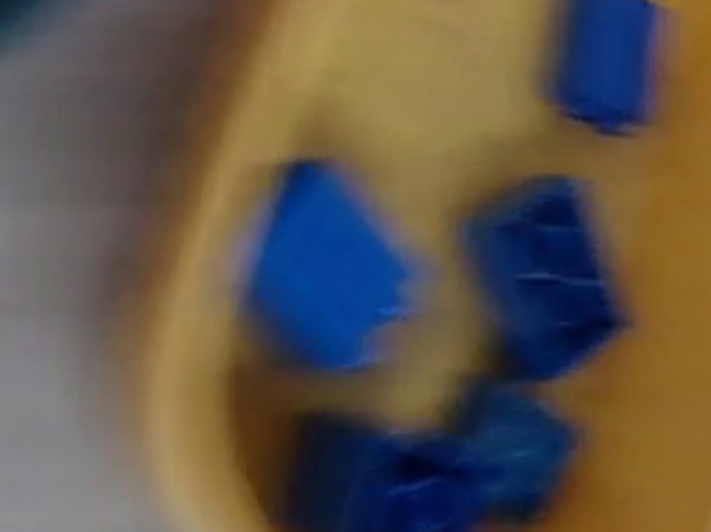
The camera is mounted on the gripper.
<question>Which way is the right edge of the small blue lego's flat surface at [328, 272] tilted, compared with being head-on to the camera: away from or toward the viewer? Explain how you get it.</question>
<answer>Normal (right, down, forward): (0.51, 0.00, -0.86)
Result: Away</answer>
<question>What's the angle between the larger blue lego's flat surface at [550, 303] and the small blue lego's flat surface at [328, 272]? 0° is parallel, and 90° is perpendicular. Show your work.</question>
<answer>Normal (right, down, forward): (0.27, 0.06, -0.96)
Other normal: (0.51, 0.00, -0.86)
Result: 15°</answer>
